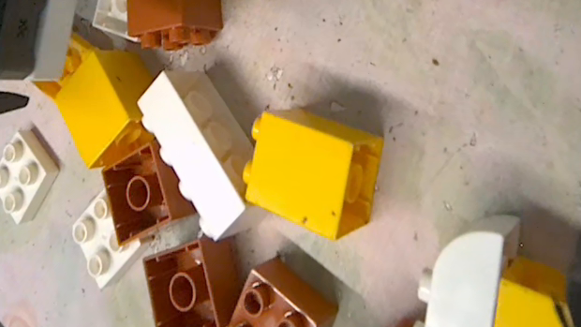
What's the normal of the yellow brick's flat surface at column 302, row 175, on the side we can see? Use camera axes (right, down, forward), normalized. x=-0.46, y=0.12, z=-0.88
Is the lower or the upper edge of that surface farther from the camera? lower
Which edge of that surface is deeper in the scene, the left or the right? left
